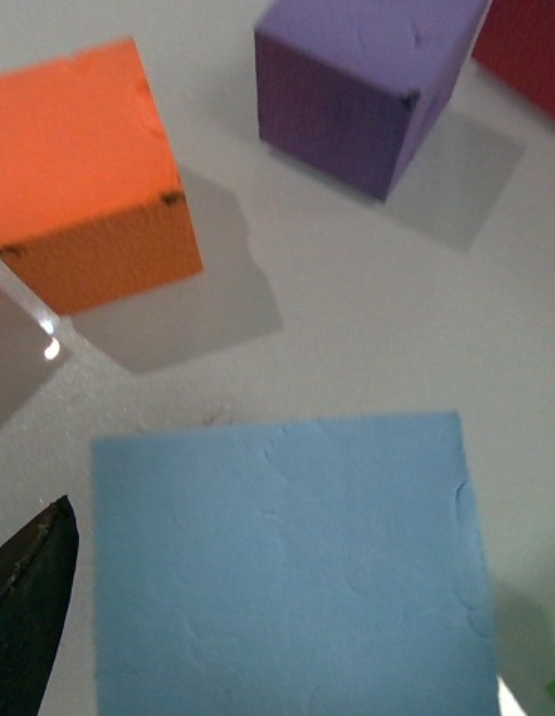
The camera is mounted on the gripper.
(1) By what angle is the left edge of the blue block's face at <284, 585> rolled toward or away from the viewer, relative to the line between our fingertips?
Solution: away by 3 degrees
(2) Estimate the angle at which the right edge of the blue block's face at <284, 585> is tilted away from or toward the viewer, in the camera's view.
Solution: away by 1 degree
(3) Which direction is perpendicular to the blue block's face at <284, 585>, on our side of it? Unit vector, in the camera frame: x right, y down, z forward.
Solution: x=0.01, y=-0.32, z=-0.95
